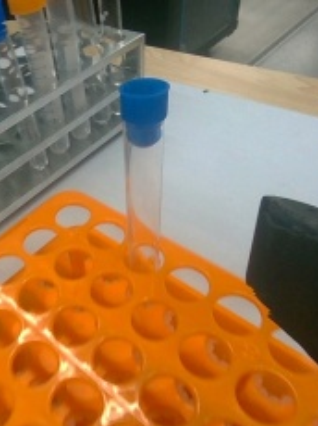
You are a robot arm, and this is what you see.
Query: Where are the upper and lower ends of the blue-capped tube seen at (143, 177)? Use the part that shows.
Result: (141, 78) and (144, 271)
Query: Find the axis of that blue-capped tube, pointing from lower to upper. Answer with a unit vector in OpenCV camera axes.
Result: x=0.02, y=-0.73, z=-0.68
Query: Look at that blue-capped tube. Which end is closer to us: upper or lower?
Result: upper
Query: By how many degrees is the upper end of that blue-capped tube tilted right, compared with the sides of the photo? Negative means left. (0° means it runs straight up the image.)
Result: -1
